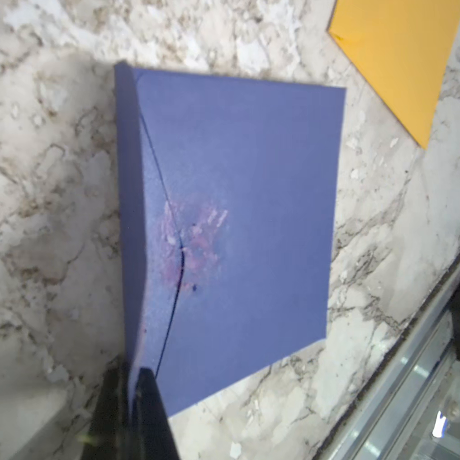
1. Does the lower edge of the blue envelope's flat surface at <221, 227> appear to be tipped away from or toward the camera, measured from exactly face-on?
away
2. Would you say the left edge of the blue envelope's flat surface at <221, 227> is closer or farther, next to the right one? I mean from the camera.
closer
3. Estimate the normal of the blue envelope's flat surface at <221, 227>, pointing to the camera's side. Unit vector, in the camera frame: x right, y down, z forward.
x=0.75, y=0.18, z=-0.64
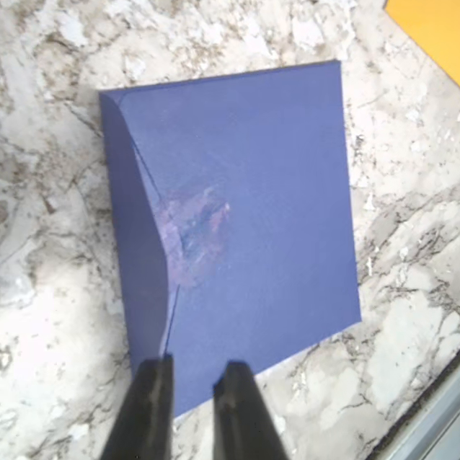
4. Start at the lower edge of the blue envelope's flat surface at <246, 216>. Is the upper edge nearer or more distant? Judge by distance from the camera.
nearer
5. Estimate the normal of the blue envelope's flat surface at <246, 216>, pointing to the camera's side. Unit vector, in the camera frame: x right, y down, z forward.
x=0.58, y=0.18, z=-0.79
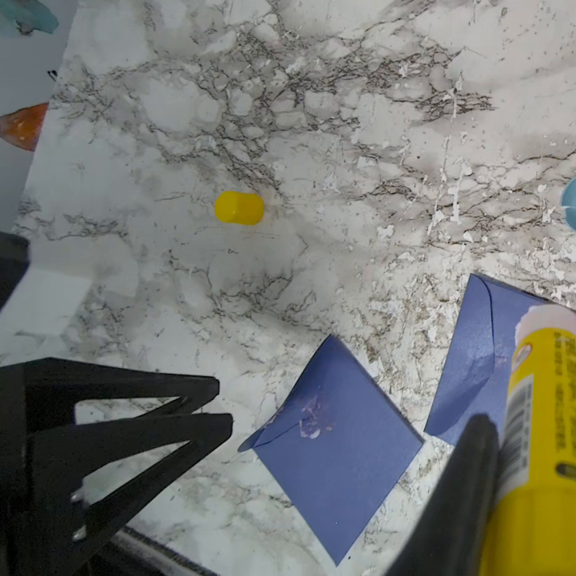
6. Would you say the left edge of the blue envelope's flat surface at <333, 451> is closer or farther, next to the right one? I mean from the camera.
farther
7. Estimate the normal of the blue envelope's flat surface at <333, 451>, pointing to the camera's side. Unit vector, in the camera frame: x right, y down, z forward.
x=-0.73, y=-0.02, z=-0.69
